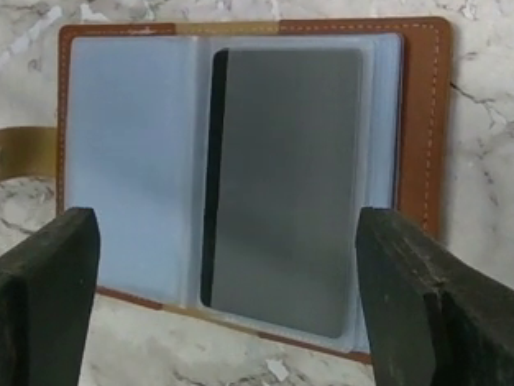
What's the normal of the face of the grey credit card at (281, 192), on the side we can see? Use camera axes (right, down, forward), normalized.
x=-0.54, y=0.08, z=-0.84
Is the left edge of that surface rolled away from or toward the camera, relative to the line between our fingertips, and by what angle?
away from the camera by 33 degrees
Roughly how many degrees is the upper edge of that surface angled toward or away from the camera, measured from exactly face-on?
toward the camera by 6 degrees
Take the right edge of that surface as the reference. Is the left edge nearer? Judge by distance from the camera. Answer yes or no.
no
